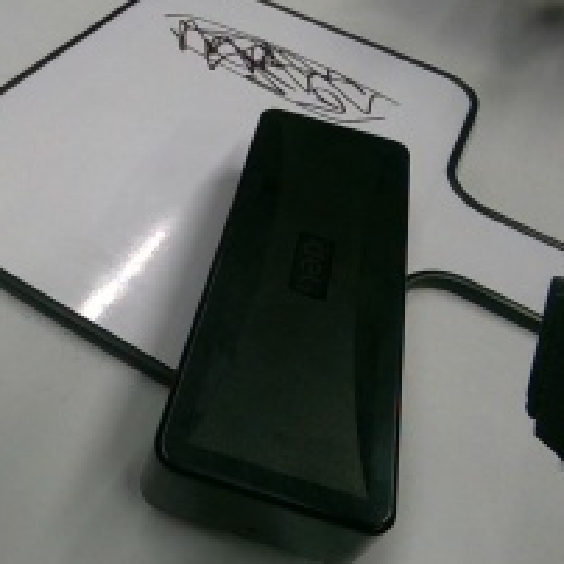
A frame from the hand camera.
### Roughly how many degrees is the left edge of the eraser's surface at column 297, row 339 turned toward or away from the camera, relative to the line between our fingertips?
8° toward

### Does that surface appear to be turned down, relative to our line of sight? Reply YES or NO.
NO

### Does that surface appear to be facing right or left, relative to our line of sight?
right

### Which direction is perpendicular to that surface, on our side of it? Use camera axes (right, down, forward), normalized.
(0.26, -0.59, -0.76)

